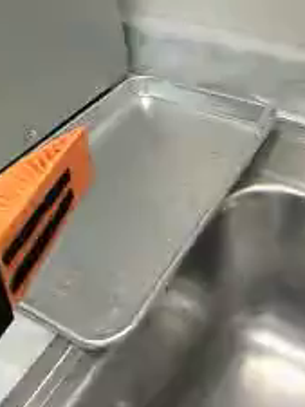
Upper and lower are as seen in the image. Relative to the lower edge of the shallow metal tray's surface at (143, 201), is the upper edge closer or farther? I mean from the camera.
Farther.
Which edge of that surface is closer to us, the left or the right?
Right.
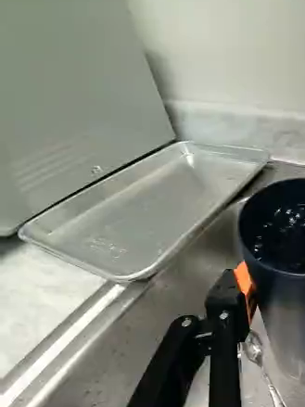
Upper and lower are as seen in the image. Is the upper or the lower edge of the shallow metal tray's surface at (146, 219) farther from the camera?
Upper.
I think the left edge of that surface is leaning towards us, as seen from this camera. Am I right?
No.
